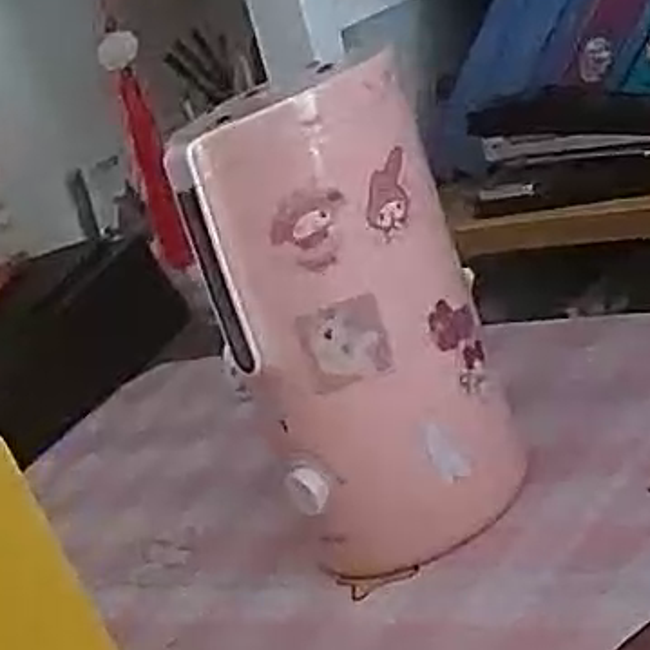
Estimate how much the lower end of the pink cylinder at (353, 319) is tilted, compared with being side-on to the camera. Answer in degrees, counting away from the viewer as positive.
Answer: 16
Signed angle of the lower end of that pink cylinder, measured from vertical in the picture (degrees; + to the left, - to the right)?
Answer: -19
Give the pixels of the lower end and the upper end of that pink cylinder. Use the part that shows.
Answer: (442, 552) and (281, 82)
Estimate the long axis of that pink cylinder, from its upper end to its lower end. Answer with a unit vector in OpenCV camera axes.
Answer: [0.37, 0.89, 0.26]
